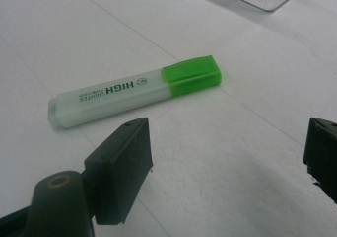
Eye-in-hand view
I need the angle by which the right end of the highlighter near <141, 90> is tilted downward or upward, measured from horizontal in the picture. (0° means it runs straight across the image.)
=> upward by 16 degrees
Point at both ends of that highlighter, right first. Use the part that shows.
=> <219, 67> and <47, 117>
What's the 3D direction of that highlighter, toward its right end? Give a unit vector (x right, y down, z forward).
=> (0.95, -0.30, -0.01)
